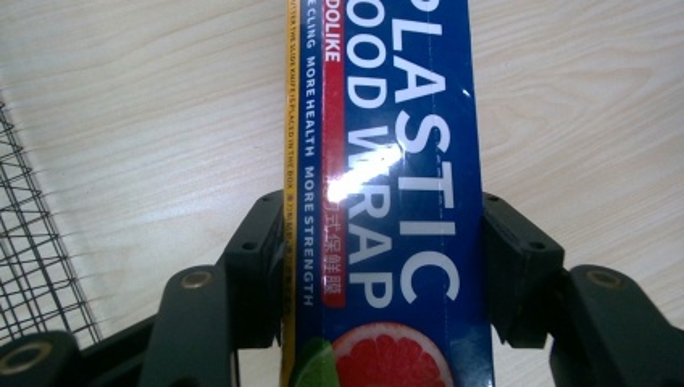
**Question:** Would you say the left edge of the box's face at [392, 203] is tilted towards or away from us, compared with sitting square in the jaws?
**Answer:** Towards

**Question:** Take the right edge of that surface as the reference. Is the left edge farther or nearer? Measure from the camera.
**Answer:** Nearer

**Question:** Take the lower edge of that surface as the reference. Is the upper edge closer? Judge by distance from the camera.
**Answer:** No

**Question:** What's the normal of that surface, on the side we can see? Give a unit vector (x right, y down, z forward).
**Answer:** x=0.17, y=-0.21, z=-0.96

